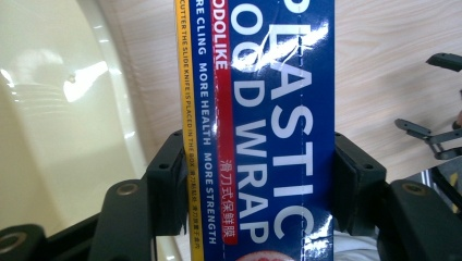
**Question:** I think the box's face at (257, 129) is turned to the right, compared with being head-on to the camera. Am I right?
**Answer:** Yes

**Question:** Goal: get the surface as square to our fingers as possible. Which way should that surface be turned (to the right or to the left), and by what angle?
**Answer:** Turn it 4° left

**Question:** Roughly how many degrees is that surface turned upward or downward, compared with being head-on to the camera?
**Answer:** 4° down

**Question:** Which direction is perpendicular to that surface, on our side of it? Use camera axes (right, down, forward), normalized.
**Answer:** (0.07, 0.08, -0.99)

